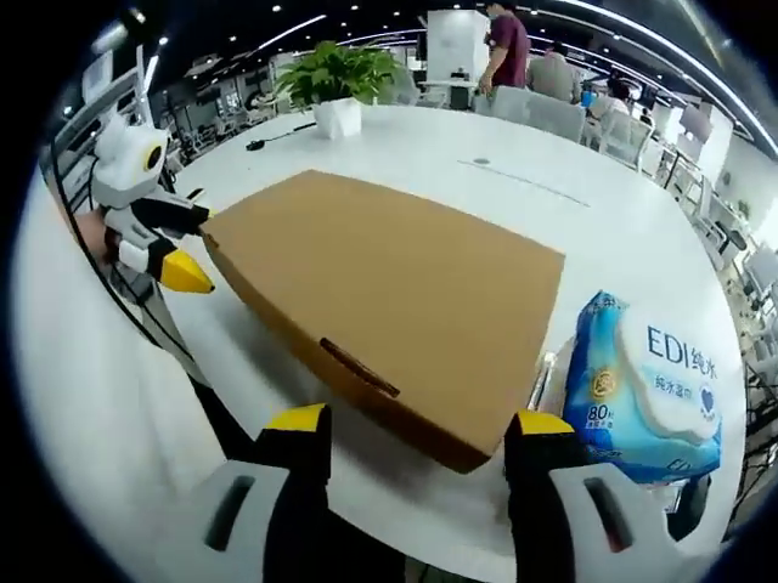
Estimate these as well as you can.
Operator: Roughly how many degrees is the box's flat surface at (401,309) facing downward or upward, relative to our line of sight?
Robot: Upward by 41°
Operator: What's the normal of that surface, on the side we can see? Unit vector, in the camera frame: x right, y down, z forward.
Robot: x=-0.04, y=-0.70, z=-0.71
